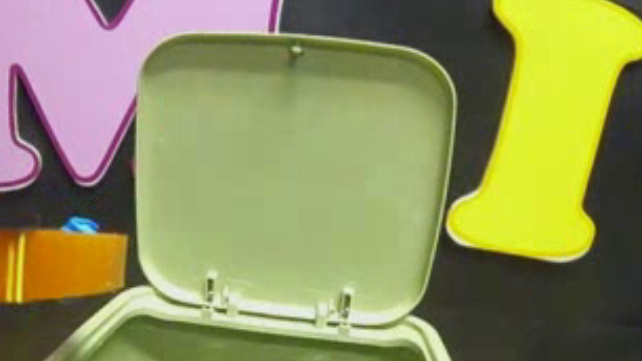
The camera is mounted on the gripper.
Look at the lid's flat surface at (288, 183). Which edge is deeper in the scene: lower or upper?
Lower

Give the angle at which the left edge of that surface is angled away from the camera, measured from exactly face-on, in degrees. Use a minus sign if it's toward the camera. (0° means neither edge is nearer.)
5

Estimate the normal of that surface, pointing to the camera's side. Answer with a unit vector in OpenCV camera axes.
[-0.04, 0.21, -0.98]

